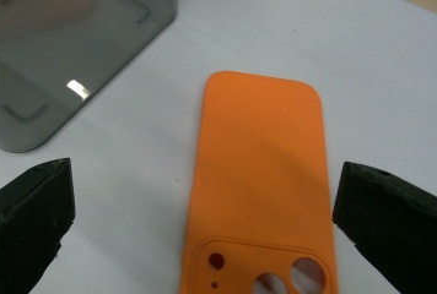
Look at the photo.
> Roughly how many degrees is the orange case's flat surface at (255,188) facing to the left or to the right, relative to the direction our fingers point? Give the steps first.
Normal (right, down, forward): [0.21, -0.38, -0.90]
Fingers: [-0.15, -0.29, 0.94]
Result: To the right by 4 degrees.
